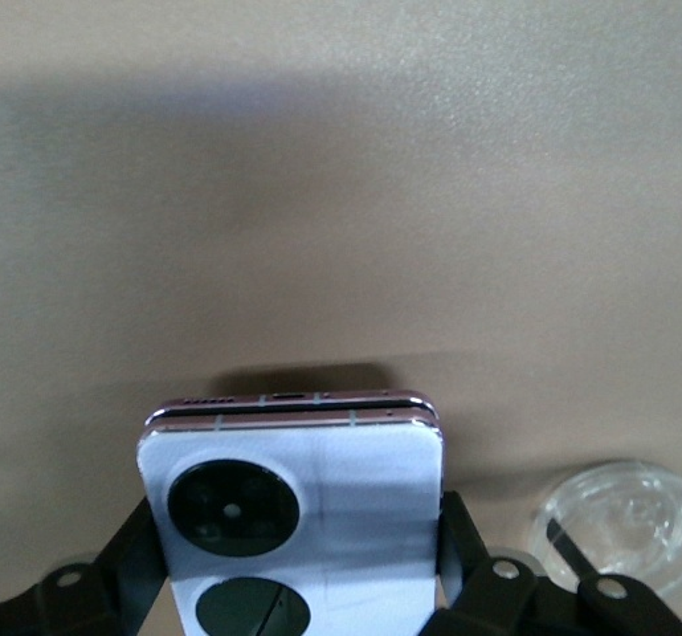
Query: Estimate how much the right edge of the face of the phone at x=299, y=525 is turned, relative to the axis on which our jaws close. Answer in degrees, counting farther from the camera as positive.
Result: 1
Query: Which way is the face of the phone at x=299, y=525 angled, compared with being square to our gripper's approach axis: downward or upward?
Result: Down
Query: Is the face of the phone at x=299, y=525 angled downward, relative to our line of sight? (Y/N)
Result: Y
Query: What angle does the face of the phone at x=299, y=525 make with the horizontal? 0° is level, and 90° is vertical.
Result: 1 degree
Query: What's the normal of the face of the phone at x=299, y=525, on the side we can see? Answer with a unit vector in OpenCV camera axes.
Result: (0.04, 0.35, -0.93)
